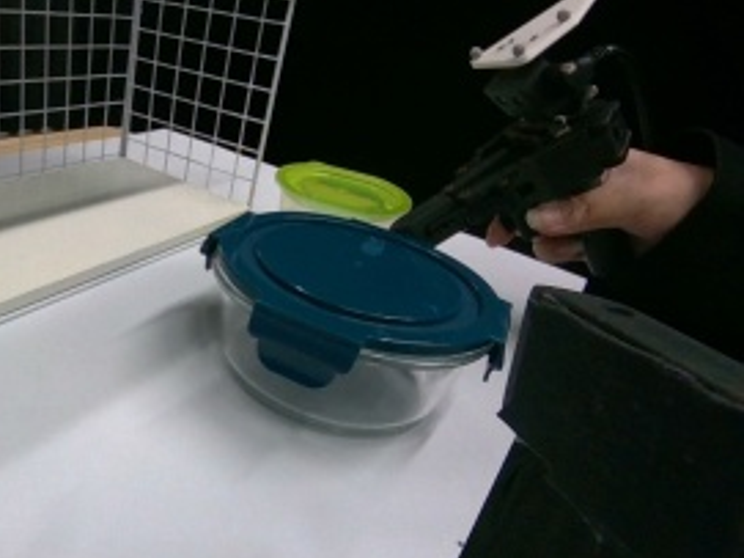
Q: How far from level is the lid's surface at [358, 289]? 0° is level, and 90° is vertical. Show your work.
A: Normal (right, down, forward): x=0.29, y=-0.86, z=-0.43
Up: x=0.29, y=-0.87, z=-0.39
Result: 2 degrees.
